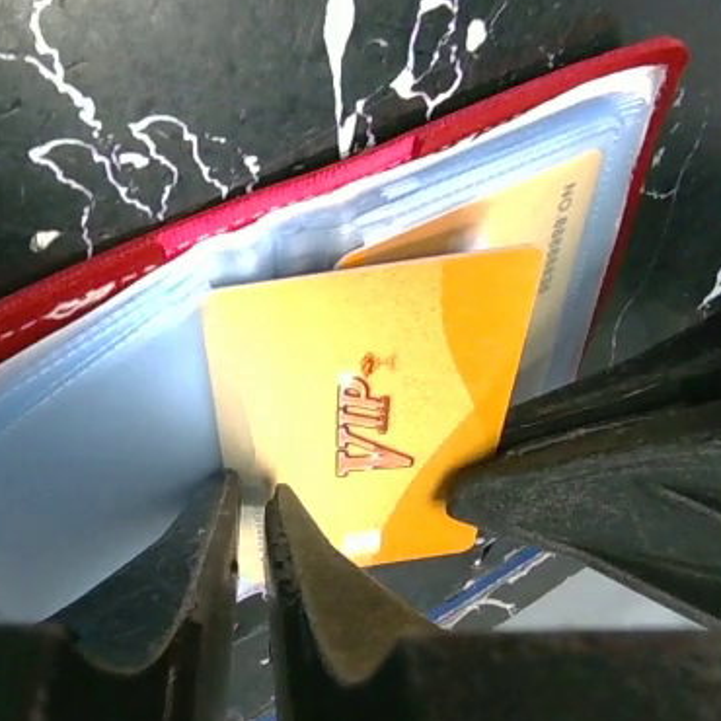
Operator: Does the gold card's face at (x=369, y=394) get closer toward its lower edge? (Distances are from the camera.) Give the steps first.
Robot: Normal (right, down, forward): (0.29, 0.62, -0.73)
Result: no
